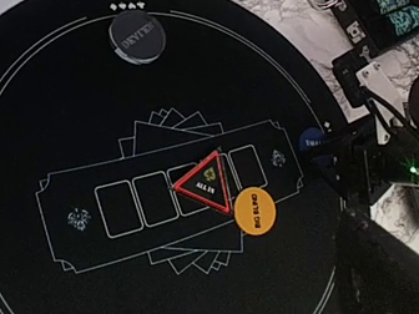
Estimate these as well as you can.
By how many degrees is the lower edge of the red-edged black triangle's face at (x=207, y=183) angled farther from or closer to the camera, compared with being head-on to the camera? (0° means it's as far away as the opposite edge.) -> Closer to the camera by 13°
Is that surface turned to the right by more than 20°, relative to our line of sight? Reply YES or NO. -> YES
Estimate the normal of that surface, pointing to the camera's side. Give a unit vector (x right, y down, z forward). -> x=0.47, y=-0.26, z=-0.84
